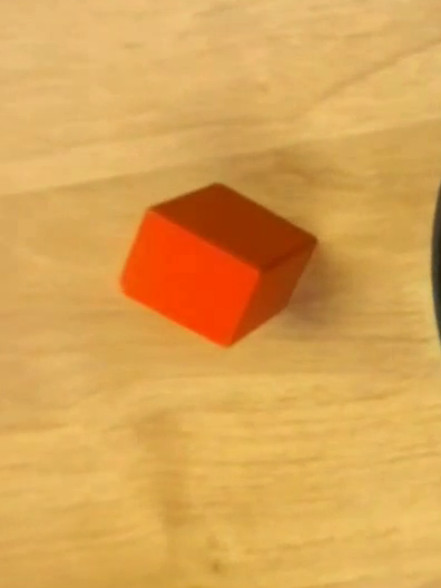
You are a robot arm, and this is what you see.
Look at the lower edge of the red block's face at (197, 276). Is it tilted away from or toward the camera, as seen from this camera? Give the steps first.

Normal (right, down, forward): [-0.49, 0.31, -0.81]
Result: Away

